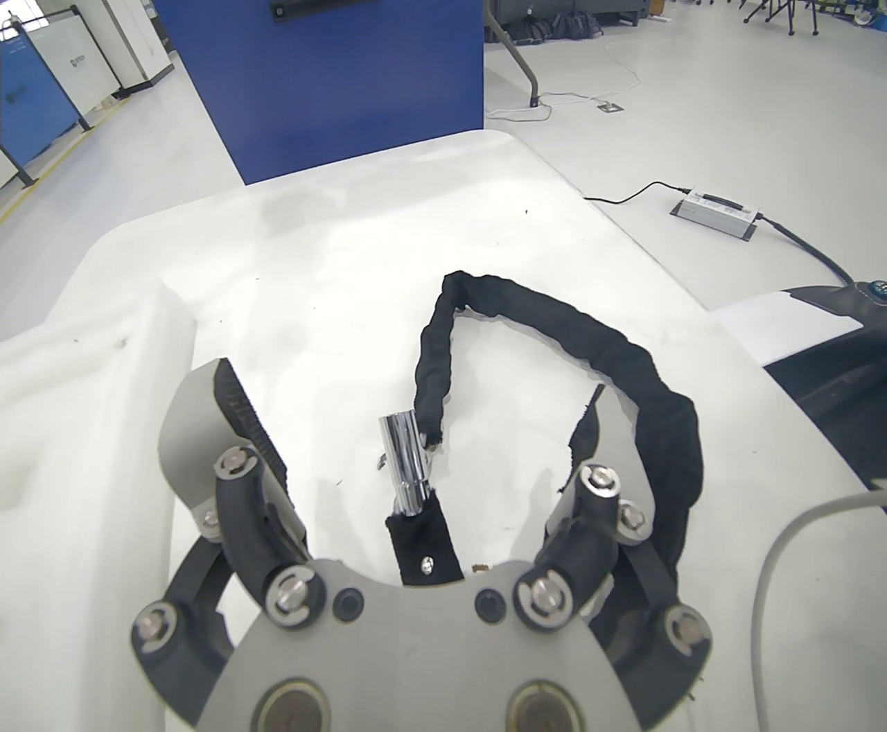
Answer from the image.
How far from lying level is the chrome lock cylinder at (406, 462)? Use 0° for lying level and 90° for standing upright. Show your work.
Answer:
Ends: lower (420, 514); upper (393, 413)
Axis, upper to lower (right, down, forward): (0.27, 0.95, -0.14)
Up: (-0.08, -0.60, -0.79)
Result: 29 deg
